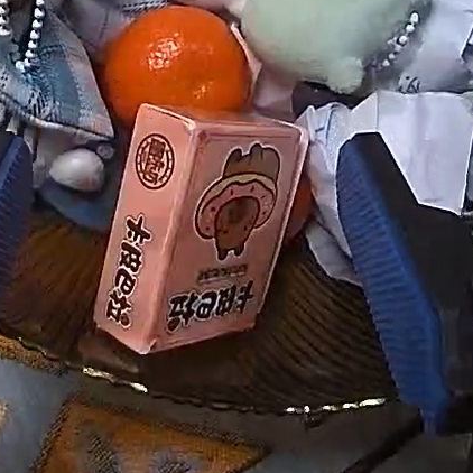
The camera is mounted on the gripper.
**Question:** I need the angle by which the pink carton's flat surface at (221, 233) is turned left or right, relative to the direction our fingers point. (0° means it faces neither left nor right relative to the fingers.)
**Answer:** right by 42°

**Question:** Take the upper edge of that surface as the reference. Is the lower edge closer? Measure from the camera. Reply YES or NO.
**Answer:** NO

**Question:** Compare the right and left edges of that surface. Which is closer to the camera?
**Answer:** left

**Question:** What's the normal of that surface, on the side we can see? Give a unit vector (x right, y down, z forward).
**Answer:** [0.73, 0.29, -0.62]

